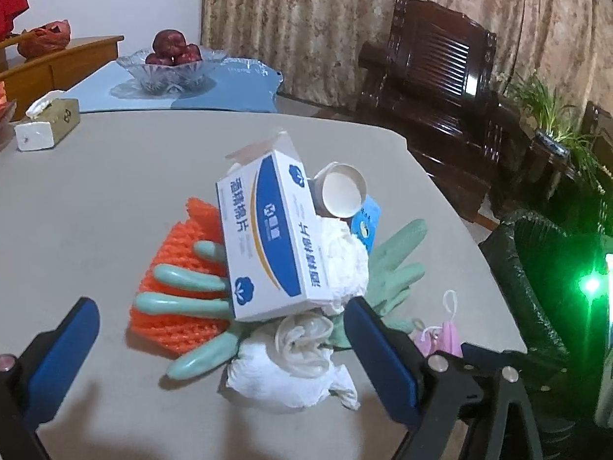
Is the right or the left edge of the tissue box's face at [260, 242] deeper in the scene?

The left edge

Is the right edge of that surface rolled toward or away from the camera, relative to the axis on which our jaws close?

Toward

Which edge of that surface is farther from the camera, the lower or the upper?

The upper edge

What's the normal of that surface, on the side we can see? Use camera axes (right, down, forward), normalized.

[-0.45, -0.22, -0.87]

